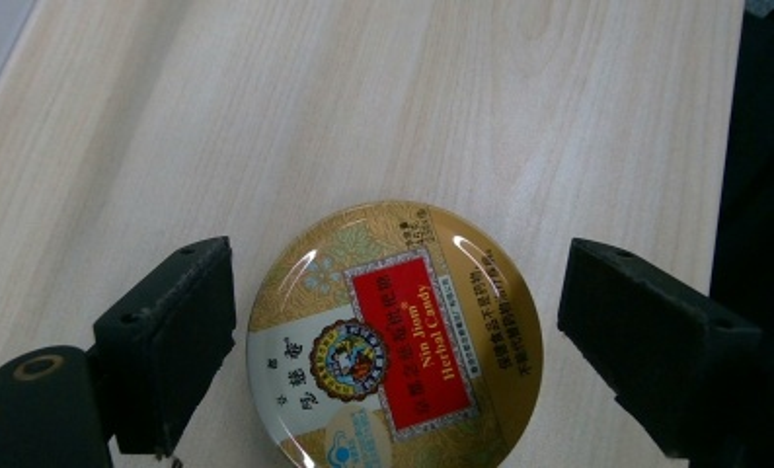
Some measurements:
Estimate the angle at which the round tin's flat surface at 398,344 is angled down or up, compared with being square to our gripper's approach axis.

28 degrees up

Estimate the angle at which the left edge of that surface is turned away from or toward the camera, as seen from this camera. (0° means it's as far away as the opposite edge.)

8 degrees toward the camera

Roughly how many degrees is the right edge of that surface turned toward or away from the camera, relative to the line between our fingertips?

3 degrees away from the camera

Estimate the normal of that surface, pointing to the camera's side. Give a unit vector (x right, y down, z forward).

x=0.11, y=-0.18, z=-0.98

